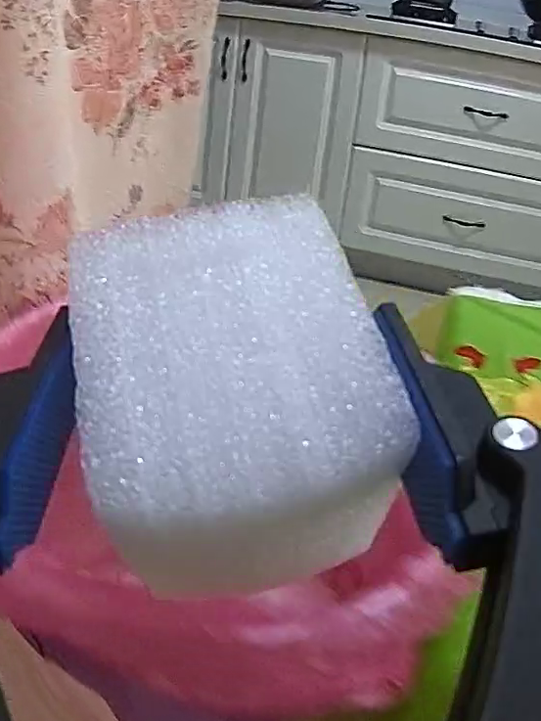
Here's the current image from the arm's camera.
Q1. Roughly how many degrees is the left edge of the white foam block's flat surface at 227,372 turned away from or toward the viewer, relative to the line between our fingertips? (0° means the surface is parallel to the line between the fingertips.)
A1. Toward the viewer by 2 deg

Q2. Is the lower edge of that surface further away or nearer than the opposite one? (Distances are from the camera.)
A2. Nearer

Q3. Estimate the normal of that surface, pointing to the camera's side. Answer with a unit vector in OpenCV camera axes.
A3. x=0.10, y=-0.50, z=-0.86

